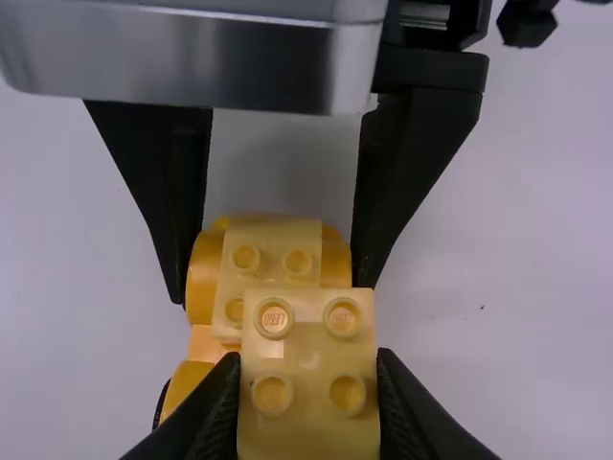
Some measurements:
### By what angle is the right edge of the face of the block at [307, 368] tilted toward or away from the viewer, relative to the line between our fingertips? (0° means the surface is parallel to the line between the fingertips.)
away by 2 degrees

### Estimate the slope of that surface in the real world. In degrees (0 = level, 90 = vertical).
4 degrees

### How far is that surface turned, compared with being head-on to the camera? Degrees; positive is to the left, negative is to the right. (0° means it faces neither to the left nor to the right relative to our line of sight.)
-1

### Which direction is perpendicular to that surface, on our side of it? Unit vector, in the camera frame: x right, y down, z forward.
[0.02, -0.34, -0.94]

